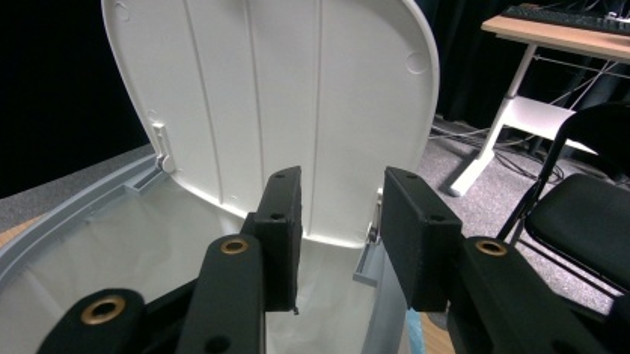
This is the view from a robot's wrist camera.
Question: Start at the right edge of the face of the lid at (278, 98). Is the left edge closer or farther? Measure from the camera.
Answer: farther

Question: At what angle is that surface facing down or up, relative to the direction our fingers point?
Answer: down by 23°

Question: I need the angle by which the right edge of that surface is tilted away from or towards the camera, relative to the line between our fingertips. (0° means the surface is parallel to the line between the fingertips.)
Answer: towards by 24°

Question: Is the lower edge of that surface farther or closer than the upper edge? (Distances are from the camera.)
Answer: farther

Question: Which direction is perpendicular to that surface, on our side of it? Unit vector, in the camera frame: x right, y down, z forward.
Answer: [-0.40, 0.58, -0.71]

